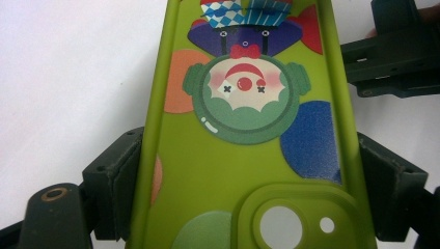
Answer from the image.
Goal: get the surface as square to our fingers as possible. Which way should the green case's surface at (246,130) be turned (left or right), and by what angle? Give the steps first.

Normal (right, down, forward): (-0.07, -0.31, -0.95)
Fingers: (0.00, -0.30, 0.95)
Result: Turn it 5° right.

